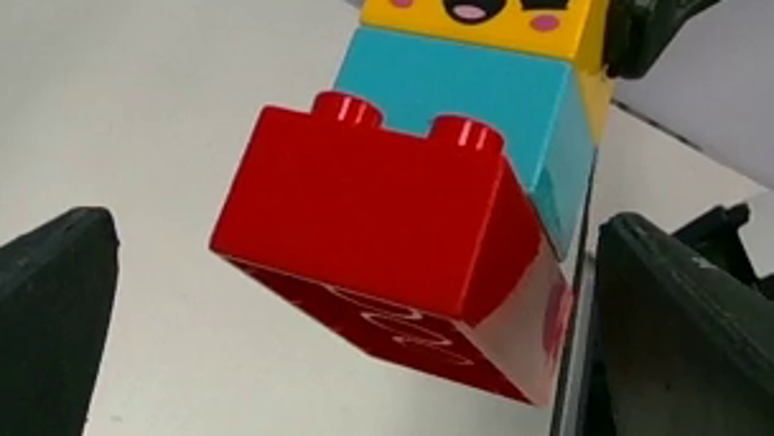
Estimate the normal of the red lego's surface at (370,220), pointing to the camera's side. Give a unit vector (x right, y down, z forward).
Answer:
x=-0.27, y=-0.27, z=-0.92
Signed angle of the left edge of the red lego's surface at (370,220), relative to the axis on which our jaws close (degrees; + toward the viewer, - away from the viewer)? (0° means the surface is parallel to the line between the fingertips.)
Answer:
-16
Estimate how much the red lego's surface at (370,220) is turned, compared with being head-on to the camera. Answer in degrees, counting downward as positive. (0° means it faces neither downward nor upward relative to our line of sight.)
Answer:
-16
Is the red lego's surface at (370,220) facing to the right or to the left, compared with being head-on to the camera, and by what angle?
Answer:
17° left.
